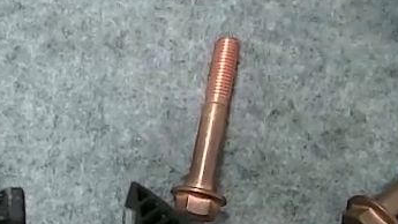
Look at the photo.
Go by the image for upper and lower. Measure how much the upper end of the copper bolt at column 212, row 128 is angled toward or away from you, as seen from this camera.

21° away

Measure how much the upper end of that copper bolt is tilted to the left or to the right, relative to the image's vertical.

11° right

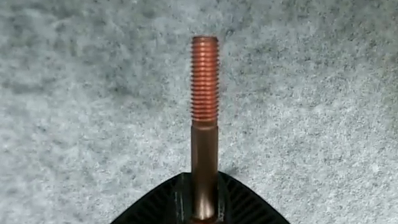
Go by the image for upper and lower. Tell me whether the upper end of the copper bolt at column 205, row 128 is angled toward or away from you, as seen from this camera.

toward

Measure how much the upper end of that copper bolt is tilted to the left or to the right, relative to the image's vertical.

1° left

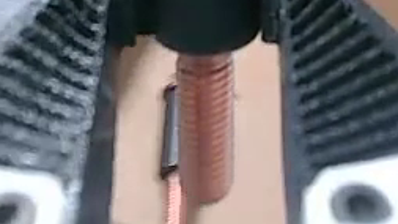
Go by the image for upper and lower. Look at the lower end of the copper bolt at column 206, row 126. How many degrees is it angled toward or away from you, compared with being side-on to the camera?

44° away

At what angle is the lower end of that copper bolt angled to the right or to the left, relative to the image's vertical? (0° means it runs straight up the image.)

2° right

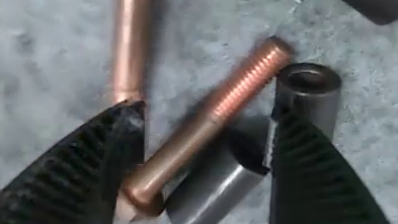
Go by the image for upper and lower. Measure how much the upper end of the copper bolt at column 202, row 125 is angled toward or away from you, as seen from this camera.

24° toward

